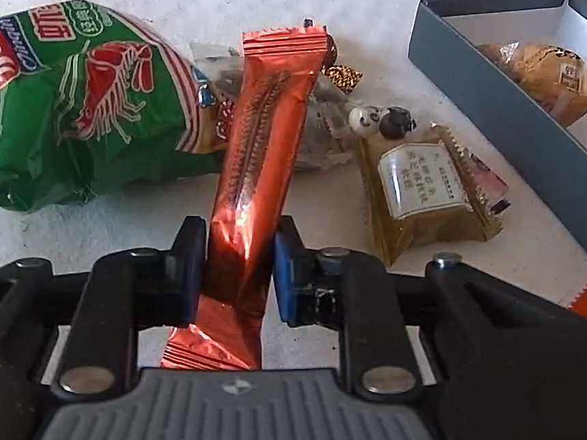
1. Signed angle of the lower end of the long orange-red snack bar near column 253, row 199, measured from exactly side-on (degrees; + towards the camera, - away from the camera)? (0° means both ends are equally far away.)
15
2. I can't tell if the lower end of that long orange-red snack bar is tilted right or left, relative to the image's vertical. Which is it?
left
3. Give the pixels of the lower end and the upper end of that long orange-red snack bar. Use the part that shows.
column 214, row 379 and column 289, row 17
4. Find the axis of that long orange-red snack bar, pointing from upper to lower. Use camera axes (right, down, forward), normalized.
[-0.17, 0.96, -0.21]
